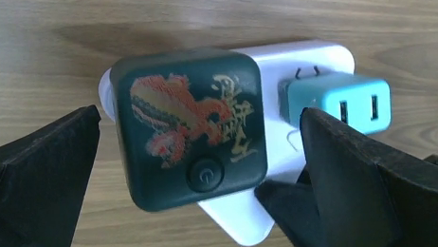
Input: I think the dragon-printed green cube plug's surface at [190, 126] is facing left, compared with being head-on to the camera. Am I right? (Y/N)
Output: N
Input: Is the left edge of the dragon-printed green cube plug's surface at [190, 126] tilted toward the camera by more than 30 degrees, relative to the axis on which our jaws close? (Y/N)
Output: N
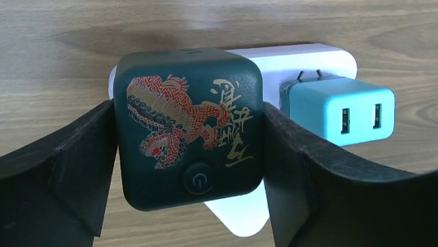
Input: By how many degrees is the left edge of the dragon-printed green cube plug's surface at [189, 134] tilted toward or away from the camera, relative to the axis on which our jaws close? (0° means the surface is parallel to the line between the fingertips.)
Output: Toward the camera by 12 degrees.
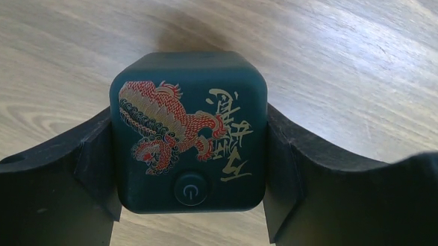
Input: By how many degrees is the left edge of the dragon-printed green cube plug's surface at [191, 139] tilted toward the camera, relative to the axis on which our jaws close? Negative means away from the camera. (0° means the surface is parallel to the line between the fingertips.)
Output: 1
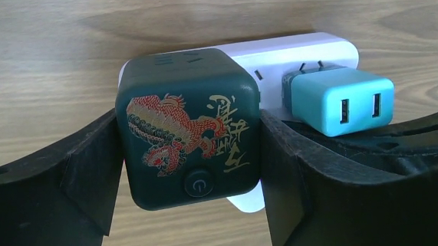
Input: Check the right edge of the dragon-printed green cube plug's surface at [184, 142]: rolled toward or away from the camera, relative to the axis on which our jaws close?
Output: Away from the camera.
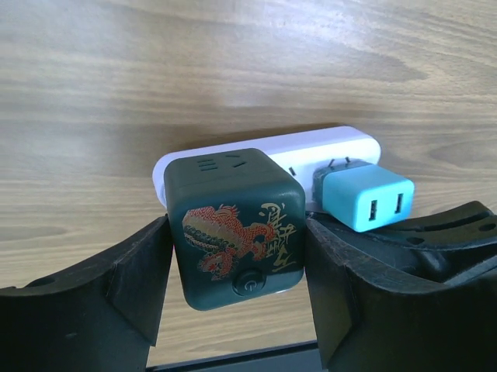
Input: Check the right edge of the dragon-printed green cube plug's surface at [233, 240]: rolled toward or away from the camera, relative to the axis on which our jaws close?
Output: Away from the camera.
